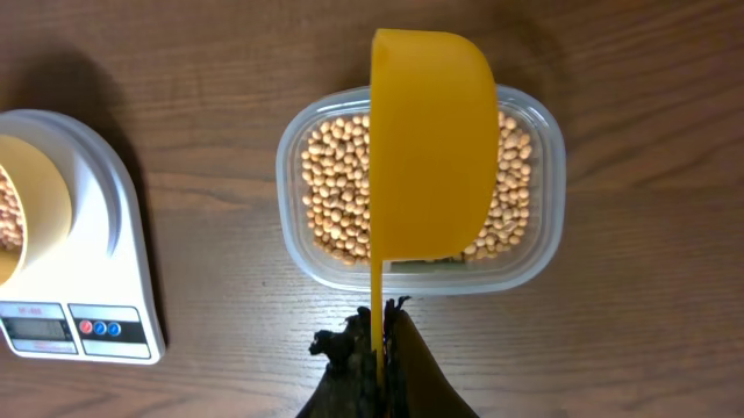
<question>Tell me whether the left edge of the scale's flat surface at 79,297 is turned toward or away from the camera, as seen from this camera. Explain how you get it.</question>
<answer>Normal (right, down, forward): [-0.12, 0.34, -0.93]
Result: Away from the camera</answer>
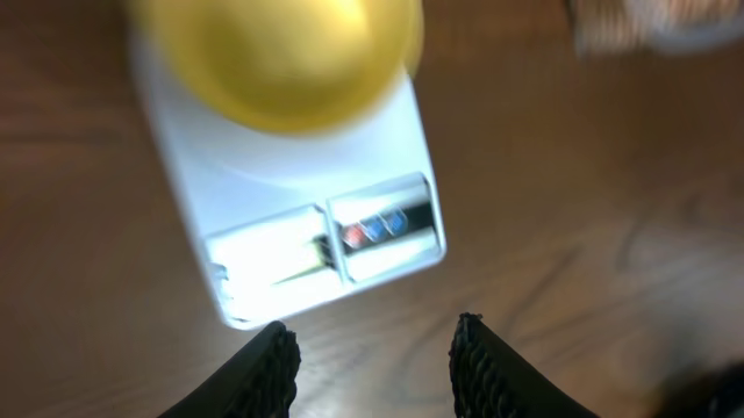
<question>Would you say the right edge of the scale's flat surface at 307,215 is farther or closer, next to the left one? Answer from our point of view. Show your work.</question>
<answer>Normal (right, down, forward): [0.32, 0.15, -0.93]
Result: Farther</answer>
